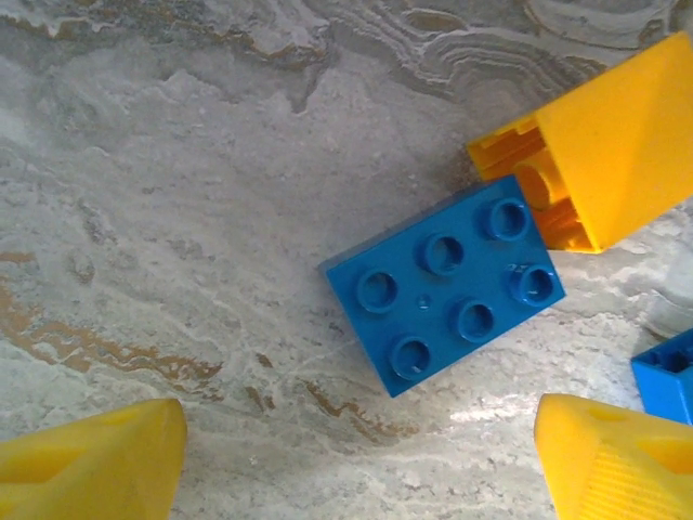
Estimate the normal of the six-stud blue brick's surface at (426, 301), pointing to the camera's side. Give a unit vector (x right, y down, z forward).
(0.15, 0.07, -0.99)
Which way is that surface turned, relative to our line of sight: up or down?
down
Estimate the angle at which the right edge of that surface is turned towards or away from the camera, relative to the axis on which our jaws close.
10 degrees away from the camera
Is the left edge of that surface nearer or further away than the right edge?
nearer
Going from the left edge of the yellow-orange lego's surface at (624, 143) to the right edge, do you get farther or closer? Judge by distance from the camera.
farther
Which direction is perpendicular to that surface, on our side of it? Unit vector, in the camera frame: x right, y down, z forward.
(0.16, 0.05, -0.99)
